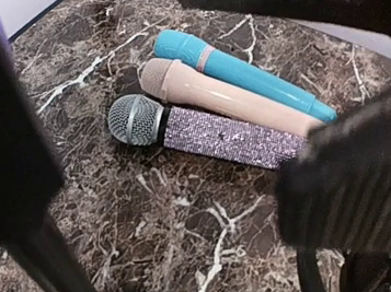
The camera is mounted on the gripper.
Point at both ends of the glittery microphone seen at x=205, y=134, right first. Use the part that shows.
x=301, y=157 and x=108, y=114
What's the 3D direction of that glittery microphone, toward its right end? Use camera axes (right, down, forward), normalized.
[0.98, 0.21, 0.04]
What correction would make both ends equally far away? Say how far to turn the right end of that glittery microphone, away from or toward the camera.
turn it toward the camera by 3 deg
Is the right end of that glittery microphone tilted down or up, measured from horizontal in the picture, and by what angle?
down by 12 deg
